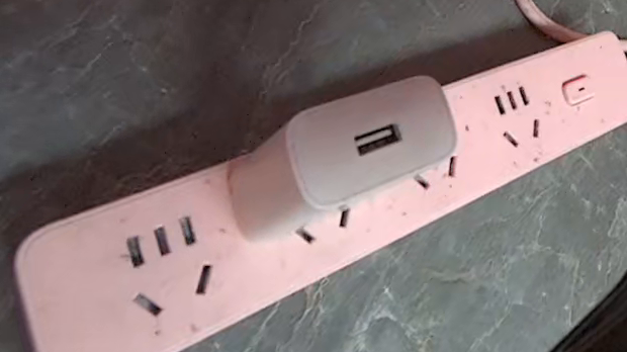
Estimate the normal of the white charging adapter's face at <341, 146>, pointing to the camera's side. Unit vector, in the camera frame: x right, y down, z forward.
(0.29, -0.16, -0.94)

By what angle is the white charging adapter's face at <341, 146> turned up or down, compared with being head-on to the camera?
Up by 12 deg.

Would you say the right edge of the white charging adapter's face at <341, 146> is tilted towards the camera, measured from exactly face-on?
No.

